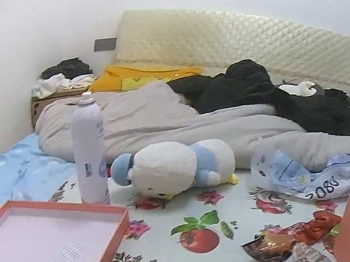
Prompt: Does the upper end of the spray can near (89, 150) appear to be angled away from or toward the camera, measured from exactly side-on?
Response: Toward the camera.

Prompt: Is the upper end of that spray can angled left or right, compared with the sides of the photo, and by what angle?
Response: Left by 4 deg.

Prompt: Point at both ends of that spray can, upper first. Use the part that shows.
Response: (88, 91) and (96, 207)

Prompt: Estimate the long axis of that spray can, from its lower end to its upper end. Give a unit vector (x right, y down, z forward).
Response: (0.01, -0.96, -0.27)

